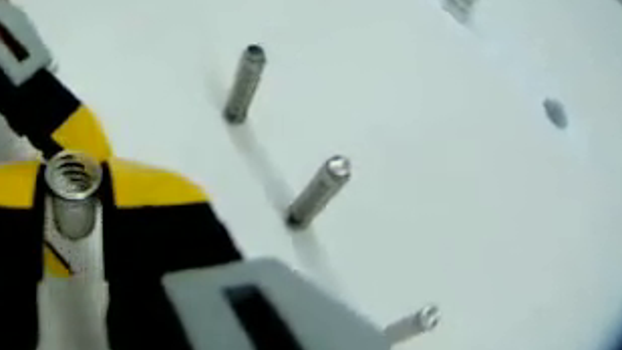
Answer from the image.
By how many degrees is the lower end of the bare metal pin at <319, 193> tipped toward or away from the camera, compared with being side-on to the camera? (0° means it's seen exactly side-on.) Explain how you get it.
Ends: lower <289, 225>; upper <346, 159>
Axis, upper to lower (right, down, forward): [-0.38, 0.51, 0.77]
Result: Away by 53 degrees.
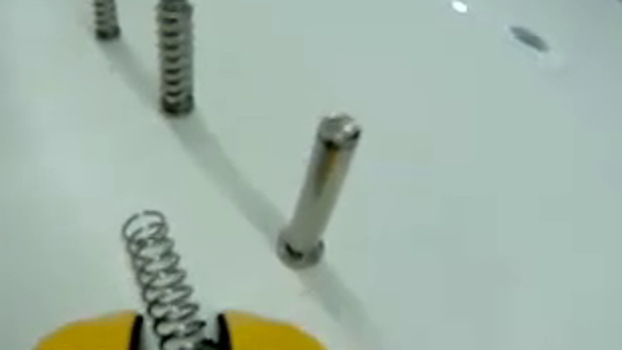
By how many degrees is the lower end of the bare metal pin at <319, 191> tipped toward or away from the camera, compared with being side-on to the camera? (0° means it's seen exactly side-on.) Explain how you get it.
Ends: lower <292, 266>; upper <343, 115>
Axis, upper to lower (right, down, forward): [-0.19, 0.67, 0.72]
Result: Away by 50 degrees.
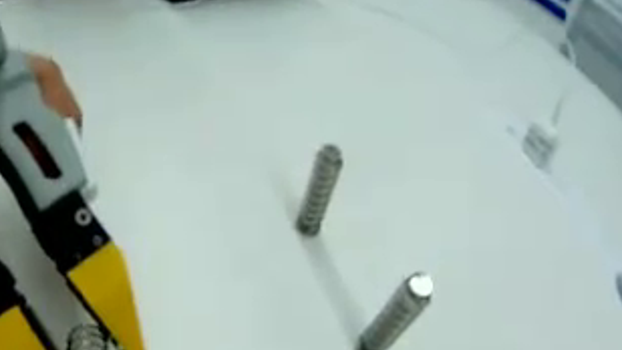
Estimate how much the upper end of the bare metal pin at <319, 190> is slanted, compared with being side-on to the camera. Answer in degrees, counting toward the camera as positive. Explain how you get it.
Ends: upper <333, 145>; lower <304, 234>
Axis, lower to upper (right, down, forward): [0.23, -0.75, -0.62]
Result: 40
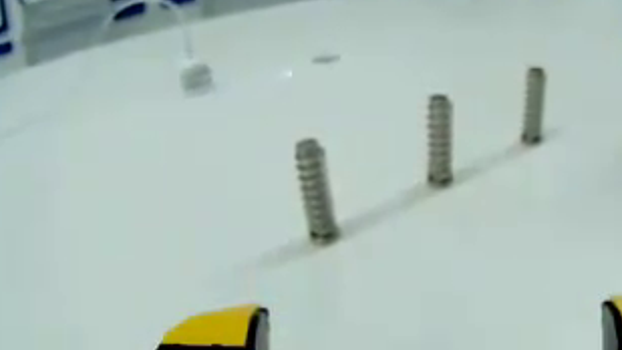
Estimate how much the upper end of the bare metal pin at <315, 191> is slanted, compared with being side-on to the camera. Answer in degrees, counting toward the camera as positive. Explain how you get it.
Ends: upper <307, 139>; lower <325, 243>
Axis, lower to upper (right, down, forward): [-0.14, -0.85, -0.51]
Result: 33
